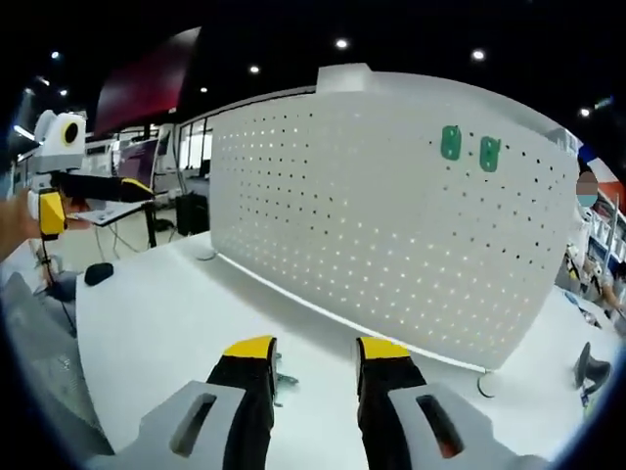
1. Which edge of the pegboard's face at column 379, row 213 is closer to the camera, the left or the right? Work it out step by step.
Normal (right, down, forward): (-0.54, 0.23, -0.81)
Result: the right edge
